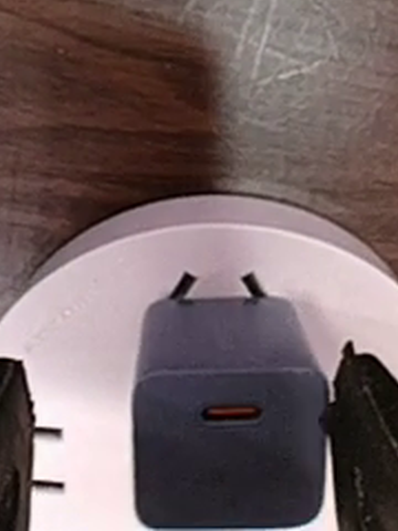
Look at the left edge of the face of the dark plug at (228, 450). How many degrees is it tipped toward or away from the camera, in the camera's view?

Toward the camera by 3 deg.

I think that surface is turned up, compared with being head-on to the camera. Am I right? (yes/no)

No.

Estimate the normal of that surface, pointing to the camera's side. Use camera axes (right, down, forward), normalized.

x=0.00, y=0.23, z=-0.97

